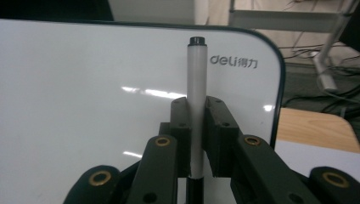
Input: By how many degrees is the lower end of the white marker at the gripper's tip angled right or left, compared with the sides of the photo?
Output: 0 deg
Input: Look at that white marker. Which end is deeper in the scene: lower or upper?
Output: the lower end
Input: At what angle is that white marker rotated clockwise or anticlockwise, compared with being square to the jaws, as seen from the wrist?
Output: 1 deg anticlockwise
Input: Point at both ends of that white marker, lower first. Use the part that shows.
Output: [197, 179] and [197, 36]
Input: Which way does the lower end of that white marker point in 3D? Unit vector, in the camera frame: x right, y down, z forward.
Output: [0.01, 0.99, 0.16]
